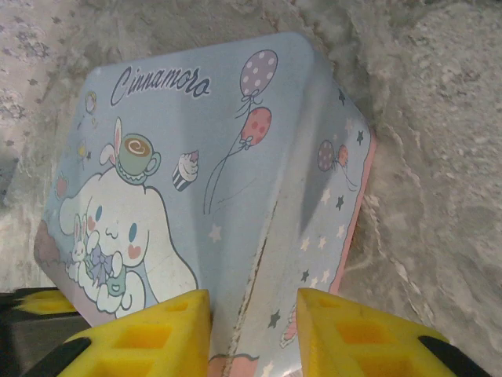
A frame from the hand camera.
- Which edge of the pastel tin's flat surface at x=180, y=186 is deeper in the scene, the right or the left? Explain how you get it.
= Normal (right, down, forward): x=-0.61, y=-0.22, z=-0.76
Result: Left
